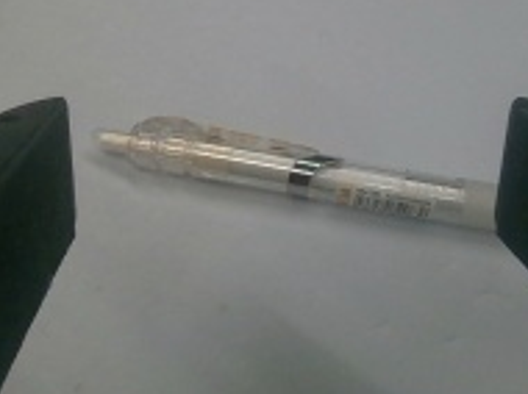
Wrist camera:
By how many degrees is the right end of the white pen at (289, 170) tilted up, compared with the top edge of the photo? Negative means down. -12
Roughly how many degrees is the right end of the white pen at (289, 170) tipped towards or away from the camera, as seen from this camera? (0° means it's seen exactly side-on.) towards by 2 degrees
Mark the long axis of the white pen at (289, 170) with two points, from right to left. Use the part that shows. (495, 213) and (99, 130)
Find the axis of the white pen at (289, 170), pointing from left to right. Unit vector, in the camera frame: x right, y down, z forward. (0.98, 0.21, -0.07)
